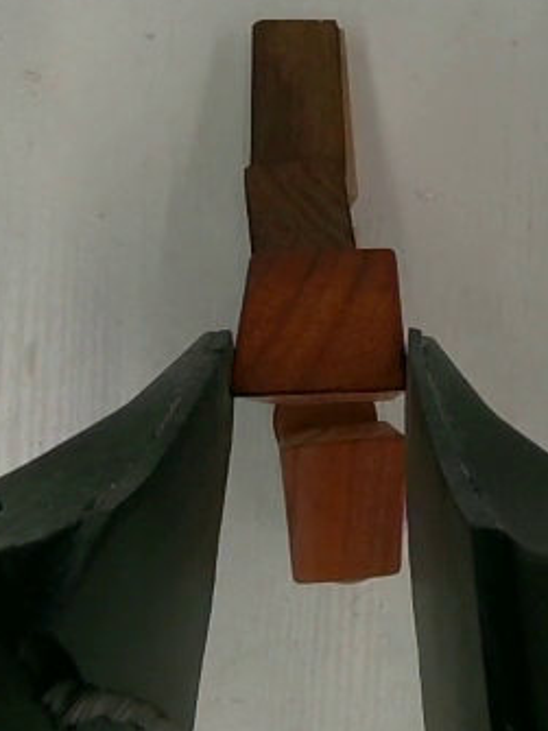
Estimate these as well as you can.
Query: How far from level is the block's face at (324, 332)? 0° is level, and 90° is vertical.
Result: 47 degrees.
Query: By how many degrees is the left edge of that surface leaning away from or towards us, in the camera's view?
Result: Away by 1 degree.
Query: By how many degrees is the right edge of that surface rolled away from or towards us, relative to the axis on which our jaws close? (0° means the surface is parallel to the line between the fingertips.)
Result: Away by 1 degree.
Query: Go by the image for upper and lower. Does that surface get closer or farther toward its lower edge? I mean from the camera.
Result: Closer.
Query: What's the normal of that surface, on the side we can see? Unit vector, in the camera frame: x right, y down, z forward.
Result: x=-0.05, y=-0.71, z=-0.71
